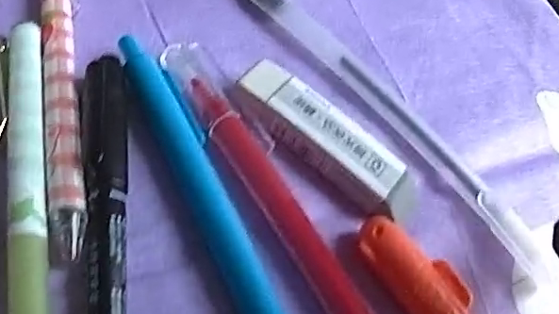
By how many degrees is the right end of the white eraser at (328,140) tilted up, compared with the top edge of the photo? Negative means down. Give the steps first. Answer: Ends: right (410,209); left (243,74)
Result: -39
